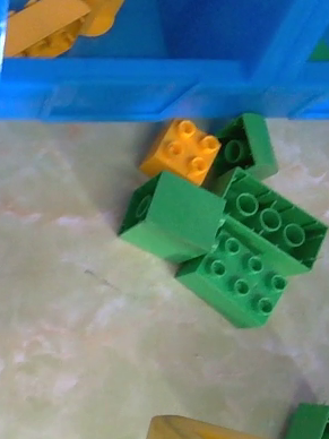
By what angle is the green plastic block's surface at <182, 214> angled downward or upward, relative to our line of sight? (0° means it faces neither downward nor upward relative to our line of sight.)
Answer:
Upward by 20 degrees.
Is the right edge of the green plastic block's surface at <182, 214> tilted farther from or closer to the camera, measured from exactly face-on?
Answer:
Farther from the camera.
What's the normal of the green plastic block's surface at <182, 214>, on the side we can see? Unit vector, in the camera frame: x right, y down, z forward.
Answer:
(0.52, -0.28, -0.81)
